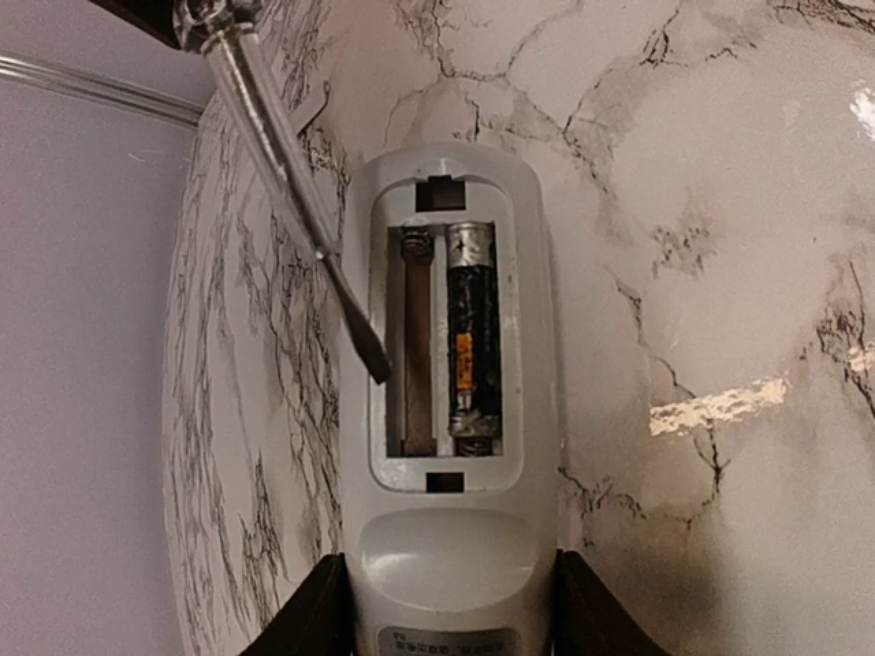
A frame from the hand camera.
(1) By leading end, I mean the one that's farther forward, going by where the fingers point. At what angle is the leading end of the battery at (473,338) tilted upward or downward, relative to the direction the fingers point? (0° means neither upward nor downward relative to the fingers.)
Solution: upward by 56 degrees
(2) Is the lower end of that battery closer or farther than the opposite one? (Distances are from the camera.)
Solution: closer
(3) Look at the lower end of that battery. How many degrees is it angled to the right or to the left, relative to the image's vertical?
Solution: to the right by 1 degree
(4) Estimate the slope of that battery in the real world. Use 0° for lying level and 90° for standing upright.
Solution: 1 degree
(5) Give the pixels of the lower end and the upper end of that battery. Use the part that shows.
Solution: (475,455) and (470,221)
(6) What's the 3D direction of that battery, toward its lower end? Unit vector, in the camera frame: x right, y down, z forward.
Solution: x=0.01, y=0.98, z=-0.19
